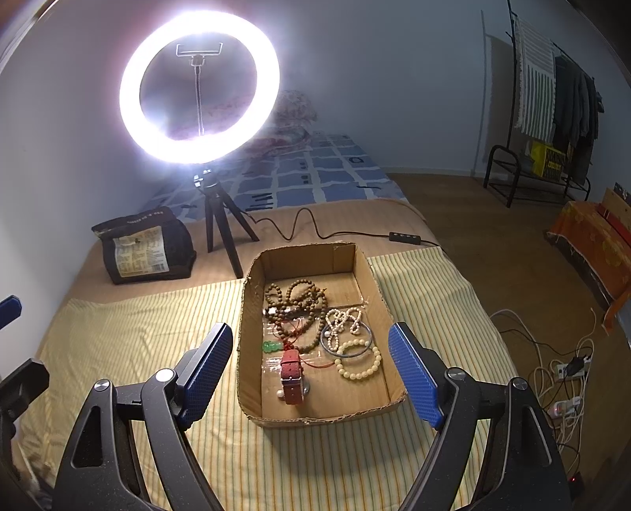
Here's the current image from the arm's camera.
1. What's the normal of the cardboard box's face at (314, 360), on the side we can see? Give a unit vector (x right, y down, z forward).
x=-0.06, y=-0.77, z=-0.63
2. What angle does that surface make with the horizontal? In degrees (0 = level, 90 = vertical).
1°.
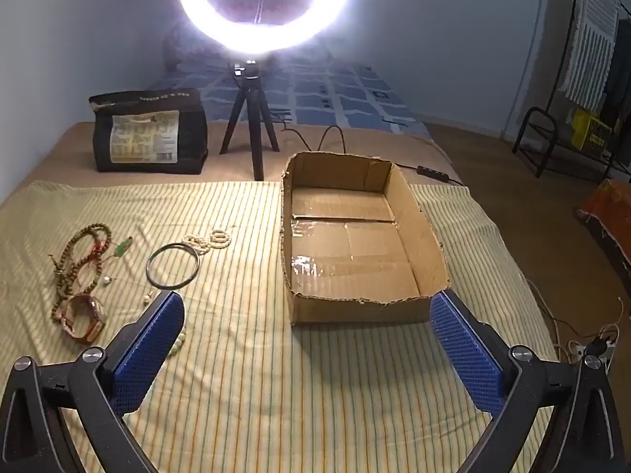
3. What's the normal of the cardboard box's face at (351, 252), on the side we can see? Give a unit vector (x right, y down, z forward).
x=0.10, y=-0.71, z=-0.70
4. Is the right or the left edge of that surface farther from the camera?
The right edge.
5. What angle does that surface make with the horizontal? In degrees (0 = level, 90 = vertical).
1°.
